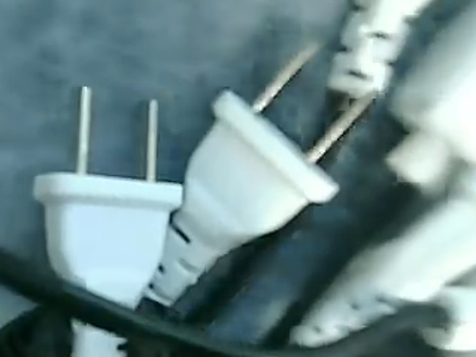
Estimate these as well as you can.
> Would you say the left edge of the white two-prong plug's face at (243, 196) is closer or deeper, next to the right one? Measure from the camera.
deeper
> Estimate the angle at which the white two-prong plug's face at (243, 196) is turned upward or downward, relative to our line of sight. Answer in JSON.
{"direction": "down", "degrees": 14}
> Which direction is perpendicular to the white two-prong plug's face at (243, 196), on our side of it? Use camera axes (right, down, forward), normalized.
[-0.23, 0.20, -0.95]
